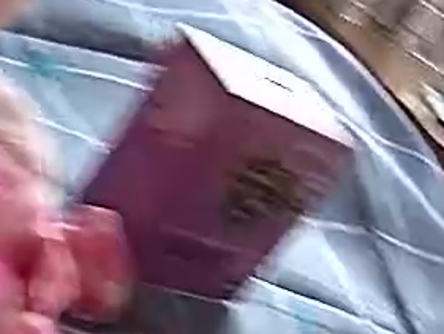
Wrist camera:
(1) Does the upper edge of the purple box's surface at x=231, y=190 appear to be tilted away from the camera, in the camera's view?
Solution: No
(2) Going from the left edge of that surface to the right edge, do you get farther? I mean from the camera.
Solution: Yes
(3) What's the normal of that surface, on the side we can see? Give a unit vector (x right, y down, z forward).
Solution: [0.43, 0.63, -0.64]
